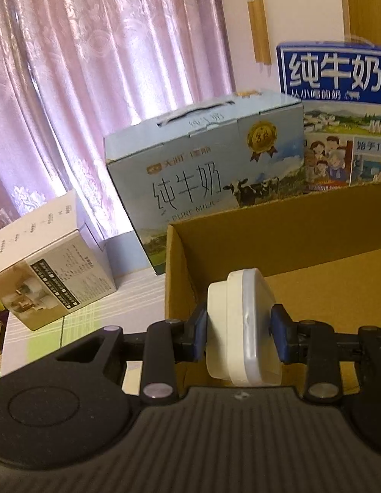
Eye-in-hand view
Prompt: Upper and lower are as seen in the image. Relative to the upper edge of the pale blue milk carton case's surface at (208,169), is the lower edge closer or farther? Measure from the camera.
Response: Farther.

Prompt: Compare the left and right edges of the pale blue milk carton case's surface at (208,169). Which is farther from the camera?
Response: Right.

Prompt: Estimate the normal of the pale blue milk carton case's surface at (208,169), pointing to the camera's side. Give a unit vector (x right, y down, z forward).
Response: x=0.31, y=0.60, z=-0.74

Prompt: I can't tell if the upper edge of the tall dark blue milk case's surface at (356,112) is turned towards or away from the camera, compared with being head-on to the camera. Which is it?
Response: Towards.

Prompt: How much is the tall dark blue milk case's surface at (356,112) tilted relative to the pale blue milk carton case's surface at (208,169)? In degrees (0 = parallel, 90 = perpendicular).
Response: 39 deg.

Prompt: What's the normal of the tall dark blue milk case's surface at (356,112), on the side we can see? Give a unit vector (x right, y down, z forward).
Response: x=-0.34, y=0.70, z=-0.62

